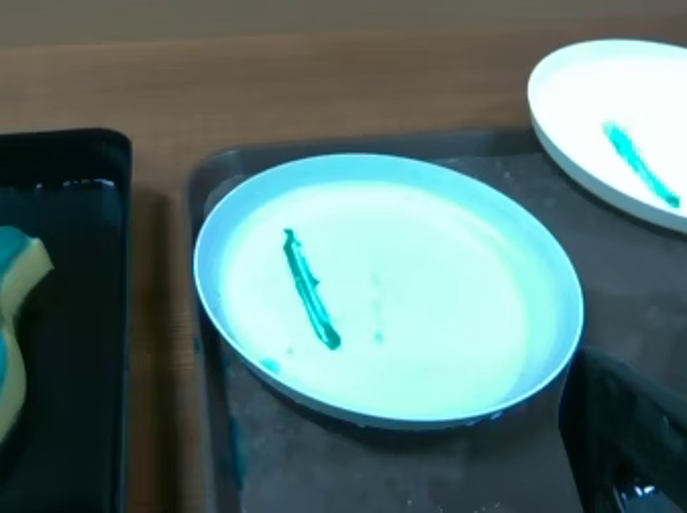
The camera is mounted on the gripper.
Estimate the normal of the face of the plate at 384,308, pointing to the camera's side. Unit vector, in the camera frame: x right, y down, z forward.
(0.08, -0.73, -0.68)
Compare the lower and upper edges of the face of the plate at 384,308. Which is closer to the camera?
Lower.
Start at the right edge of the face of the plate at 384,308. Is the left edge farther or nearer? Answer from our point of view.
Nearer.
